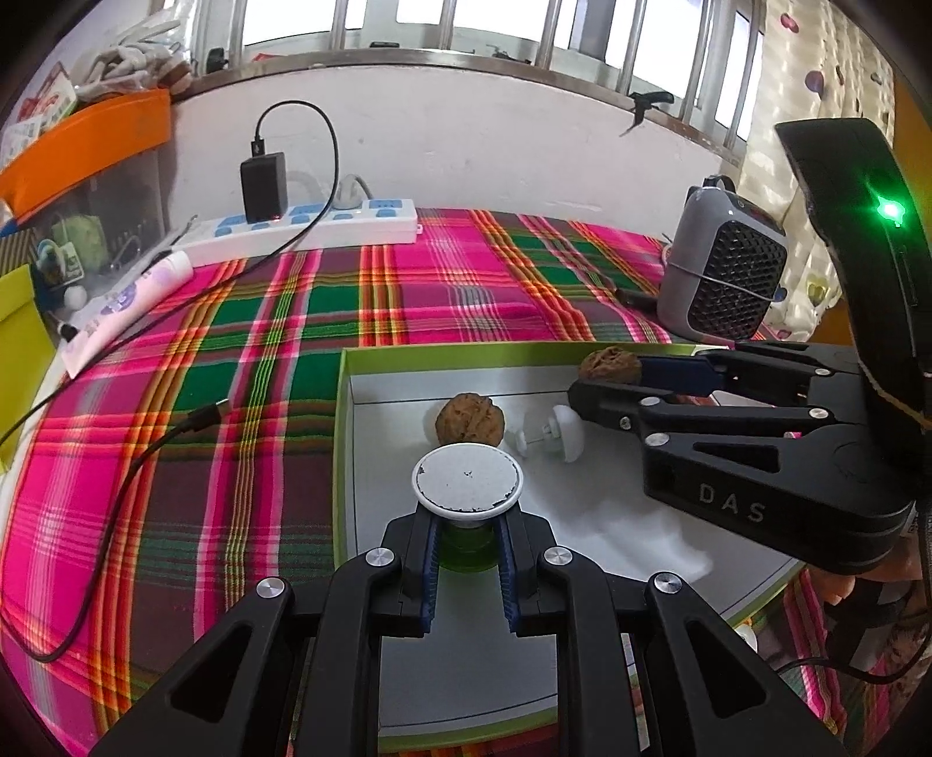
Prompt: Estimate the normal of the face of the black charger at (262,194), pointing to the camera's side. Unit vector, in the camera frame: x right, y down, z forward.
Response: x=0.27, y=0.70, z=-0.66

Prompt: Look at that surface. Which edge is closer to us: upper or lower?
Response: The upper edge.

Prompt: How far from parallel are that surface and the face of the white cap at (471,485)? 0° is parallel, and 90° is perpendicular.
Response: 77 degrees.

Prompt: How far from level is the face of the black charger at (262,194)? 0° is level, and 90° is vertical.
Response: 89 degrees.

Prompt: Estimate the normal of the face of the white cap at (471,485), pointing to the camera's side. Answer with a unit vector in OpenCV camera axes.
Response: x=0.01, y=-0.84, z=-0.54

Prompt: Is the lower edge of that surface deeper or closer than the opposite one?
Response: Closer.

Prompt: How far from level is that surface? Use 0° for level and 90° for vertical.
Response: 12 degrees.

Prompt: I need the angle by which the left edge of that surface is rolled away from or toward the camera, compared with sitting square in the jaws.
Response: 0 degrees.

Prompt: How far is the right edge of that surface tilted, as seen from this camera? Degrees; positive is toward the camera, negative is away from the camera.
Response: -2

